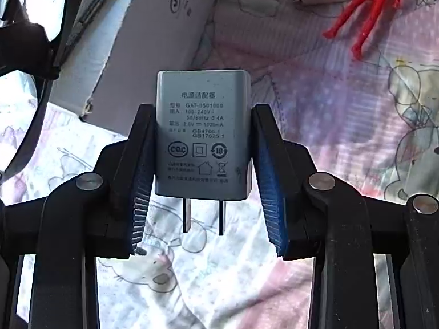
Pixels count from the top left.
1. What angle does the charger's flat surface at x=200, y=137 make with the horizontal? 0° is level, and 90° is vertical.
11°
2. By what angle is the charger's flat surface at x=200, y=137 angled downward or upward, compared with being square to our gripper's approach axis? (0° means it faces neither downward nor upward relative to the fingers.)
32° upward
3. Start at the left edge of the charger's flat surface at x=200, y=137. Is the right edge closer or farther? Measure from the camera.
Closer
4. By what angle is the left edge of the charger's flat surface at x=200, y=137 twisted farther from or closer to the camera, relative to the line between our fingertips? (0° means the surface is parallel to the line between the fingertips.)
14° farther from the camera
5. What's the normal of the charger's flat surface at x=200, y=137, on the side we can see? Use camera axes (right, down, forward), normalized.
x=-0.19, y=0.11, z=-0.98
